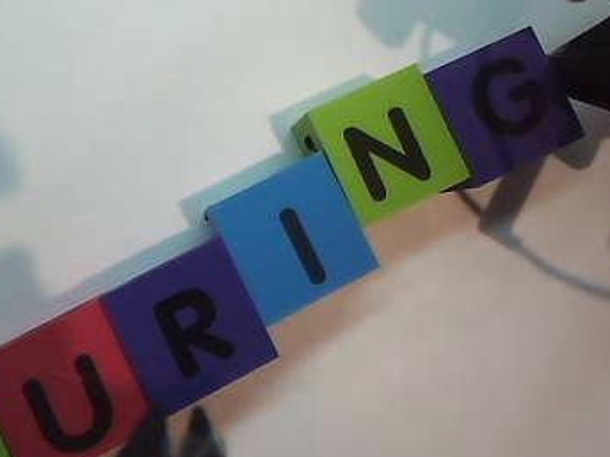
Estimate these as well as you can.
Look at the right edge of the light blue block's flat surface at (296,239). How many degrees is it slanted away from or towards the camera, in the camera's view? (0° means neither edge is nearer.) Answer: 7 deg away from the camera.
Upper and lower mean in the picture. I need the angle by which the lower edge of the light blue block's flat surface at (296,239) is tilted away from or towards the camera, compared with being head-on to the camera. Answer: 2 deg away from the camera.
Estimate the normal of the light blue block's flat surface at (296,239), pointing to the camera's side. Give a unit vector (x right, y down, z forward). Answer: x=0.13, y=0.01, z=-0.99
